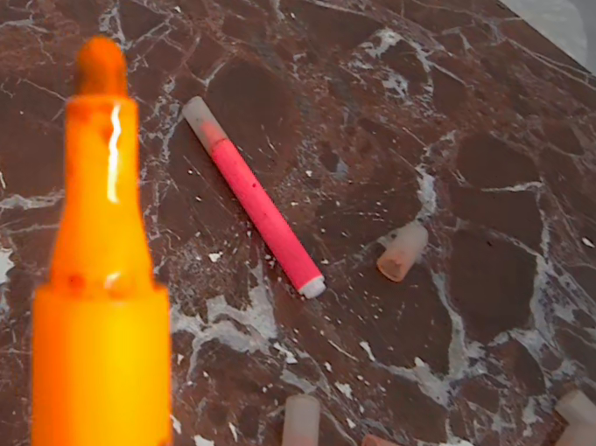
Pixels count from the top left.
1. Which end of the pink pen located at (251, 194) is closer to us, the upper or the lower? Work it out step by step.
Ends: upper (188, 101); lower (319, 294)
Axis, lower to upper (right, down, forward): (-0.56, -0.78, 0.28)
Result: lower
